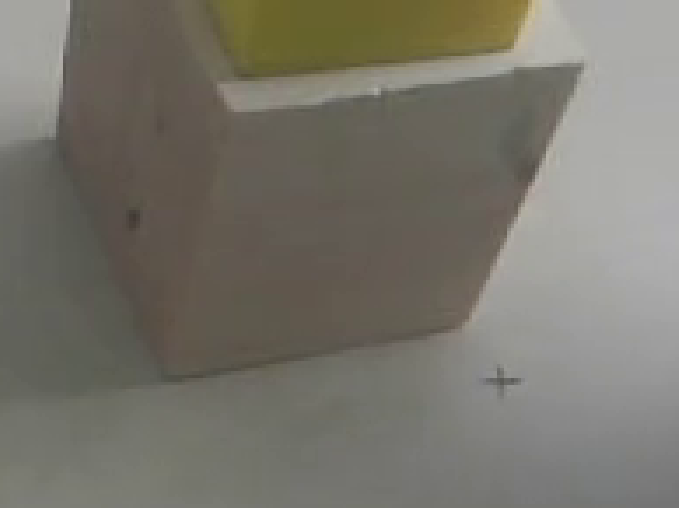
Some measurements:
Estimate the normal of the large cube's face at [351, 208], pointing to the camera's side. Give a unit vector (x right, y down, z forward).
[0.38, 0.72, -0.59]
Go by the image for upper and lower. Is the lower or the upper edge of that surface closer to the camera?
The upper edge.
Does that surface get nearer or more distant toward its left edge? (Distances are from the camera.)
Nearer.
